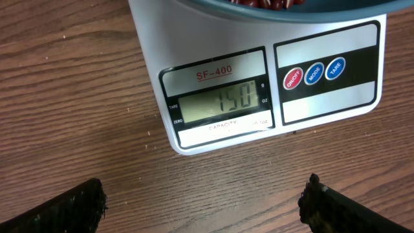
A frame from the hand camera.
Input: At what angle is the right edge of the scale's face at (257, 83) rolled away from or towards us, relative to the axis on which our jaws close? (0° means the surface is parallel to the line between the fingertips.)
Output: 4° away.
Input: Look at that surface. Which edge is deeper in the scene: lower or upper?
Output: Lower.
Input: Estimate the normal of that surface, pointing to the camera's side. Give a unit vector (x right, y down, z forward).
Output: [0.06, 0.30, -0.95]
